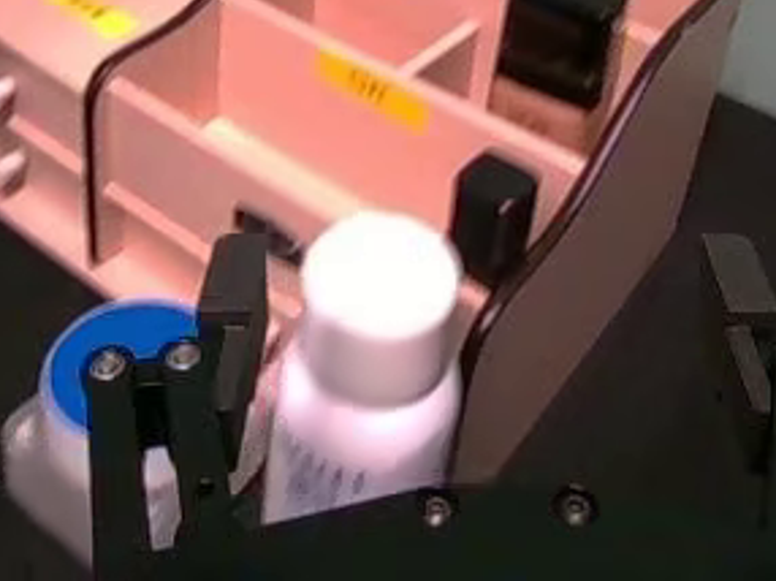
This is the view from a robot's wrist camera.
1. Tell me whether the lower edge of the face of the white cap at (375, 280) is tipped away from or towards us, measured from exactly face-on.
towards
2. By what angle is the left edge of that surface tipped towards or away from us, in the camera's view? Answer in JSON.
{"direction": "towards", "degrees": 5}
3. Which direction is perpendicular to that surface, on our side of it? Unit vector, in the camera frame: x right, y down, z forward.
[0.07, -0.60, -0.80]
